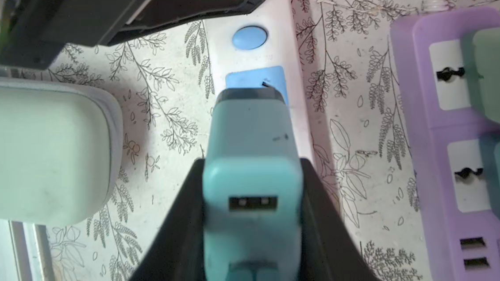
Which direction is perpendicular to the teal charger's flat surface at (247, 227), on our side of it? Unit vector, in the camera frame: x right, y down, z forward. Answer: [0.01, 0.51, -0.86]
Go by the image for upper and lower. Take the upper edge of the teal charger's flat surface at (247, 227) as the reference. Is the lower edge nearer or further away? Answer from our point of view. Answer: Further away
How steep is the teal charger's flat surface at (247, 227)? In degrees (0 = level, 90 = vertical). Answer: 12°
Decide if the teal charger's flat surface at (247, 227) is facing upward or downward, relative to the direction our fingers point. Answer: Up
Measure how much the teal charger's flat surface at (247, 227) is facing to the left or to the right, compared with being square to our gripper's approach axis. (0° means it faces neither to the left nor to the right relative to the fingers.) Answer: 0°
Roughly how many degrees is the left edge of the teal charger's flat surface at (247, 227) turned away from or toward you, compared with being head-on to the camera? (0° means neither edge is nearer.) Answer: 0°
